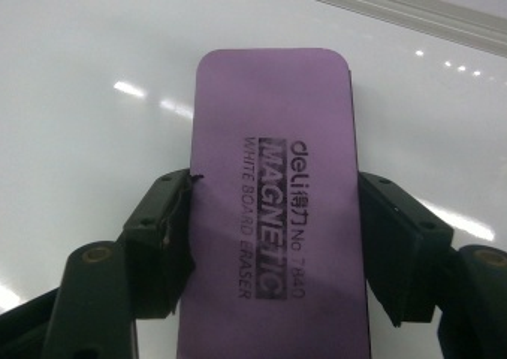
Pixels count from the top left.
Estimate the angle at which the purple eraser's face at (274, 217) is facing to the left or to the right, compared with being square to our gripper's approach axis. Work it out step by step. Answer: Normal (right, down, forward): x=-0.02, y=-0.21, z=-0.98
Fingers: x=-0.05, y=-0.29, z=0.95
Result: 5 degrees left.
